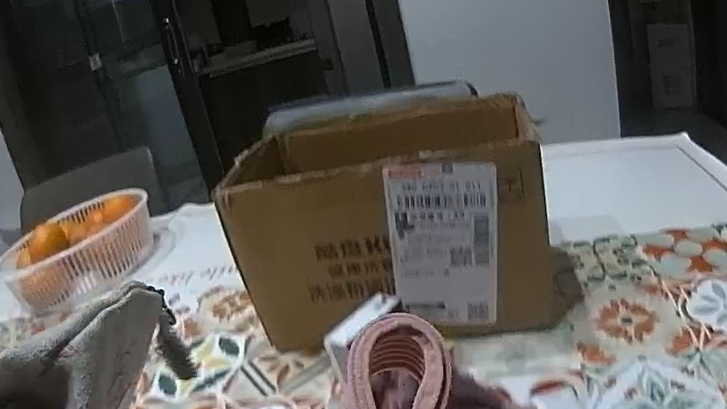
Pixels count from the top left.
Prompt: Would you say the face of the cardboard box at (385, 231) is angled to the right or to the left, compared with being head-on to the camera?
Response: to the left

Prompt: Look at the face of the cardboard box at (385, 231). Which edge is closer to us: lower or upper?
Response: the upper edge

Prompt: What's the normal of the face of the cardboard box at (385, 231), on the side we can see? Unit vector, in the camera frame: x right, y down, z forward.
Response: (-0.17, 0.42, -0.89)

